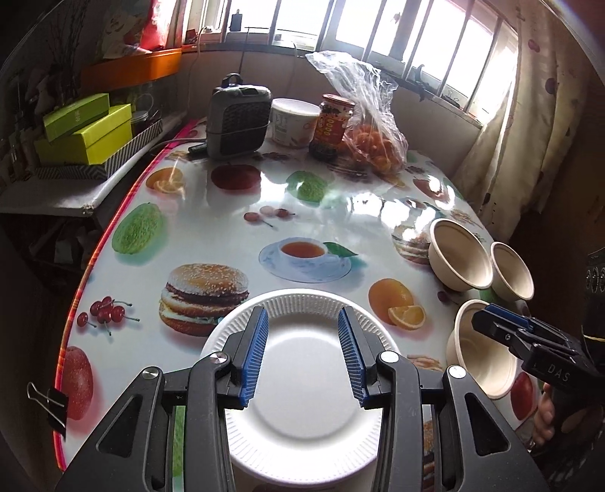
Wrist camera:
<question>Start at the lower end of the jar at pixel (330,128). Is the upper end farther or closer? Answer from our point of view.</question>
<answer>Closer</answer>
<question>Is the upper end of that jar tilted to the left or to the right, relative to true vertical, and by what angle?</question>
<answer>1° left</answer>
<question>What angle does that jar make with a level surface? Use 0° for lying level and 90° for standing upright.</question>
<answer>89°</answer>
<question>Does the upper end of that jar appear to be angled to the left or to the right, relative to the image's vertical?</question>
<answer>Right</answer>
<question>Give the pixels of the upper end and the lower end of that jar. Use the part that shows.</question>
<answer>(339,95) and (322,160)</answer>
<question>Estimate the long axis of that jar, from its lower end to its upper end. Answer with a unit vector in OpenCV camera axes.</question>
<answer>[0.18, -0.66, -0.73]</answer>
